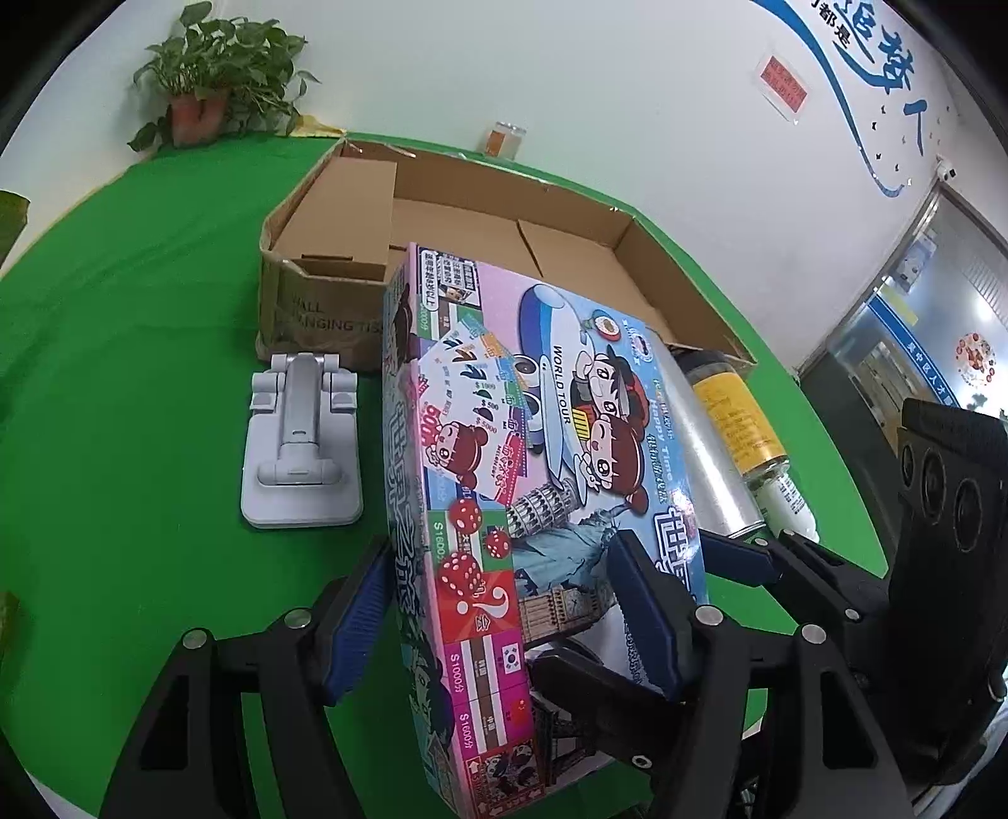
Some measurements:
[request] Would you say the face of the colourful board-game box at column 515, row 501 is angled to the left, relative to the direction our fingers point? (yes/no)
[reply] No
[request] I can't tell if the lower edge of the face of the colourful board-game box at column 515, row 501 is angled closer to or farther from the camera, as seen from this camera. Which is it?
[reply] Closer
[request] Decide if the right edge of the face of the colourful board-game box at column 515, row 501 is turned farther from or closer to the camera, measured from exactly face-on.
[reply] Farther
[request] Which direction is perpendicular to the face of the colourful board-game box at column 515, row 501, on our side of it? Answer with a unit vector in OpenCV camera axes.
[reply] [0.45, -0.40, -0.80]
